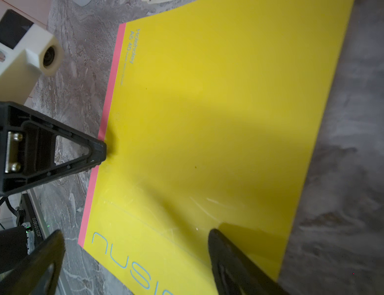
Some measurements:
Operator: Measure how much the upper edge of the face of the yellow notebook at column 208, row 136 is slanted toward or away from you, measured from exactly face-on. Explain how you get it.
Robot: Normal (right, down, forward): (-0.41, -0.06, -0.91)
Result: 6° away
